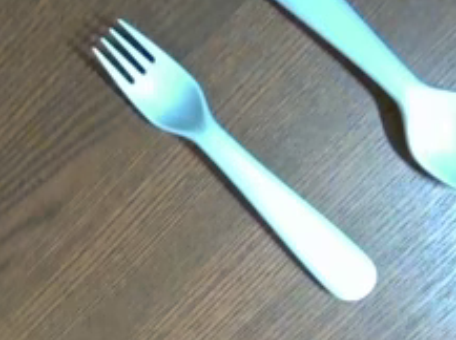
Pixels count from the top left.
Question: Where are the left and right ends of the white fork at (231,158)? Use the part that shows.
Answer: (104,34) and (368,292)

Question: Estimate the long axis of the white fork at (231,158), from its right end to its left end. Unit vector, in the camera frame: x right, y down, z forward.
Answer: [-0.69, -0.69, -0.20]

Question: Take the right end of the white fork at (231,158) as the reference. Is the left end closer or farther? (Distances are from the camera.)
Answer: closer

